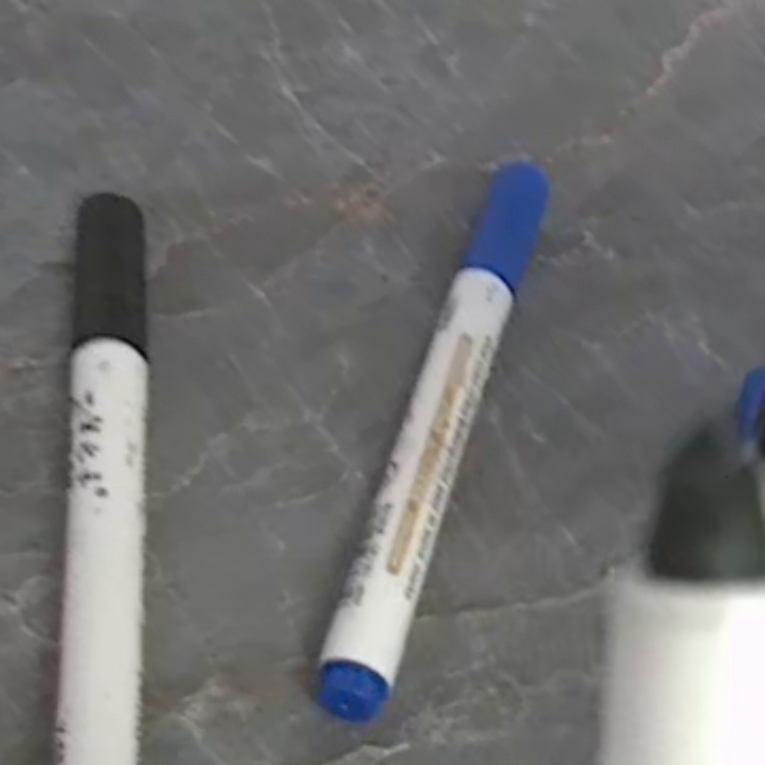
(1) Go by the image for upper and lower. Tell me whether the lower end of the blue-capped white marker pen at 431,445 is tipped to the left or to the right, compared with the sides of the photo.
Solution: To the left.
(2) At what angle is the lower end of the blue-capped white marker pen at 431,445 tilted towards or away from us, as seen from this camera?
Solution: Towards us by 39 degrees.
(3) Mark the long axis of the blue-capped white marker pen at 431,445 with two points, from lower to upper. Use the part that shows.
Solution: 340,717 and 527,161
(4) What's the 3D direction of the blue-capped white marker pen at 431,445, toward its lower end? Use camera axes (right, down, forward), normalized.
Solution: x=-0.30, y=0.72, z=-0.62
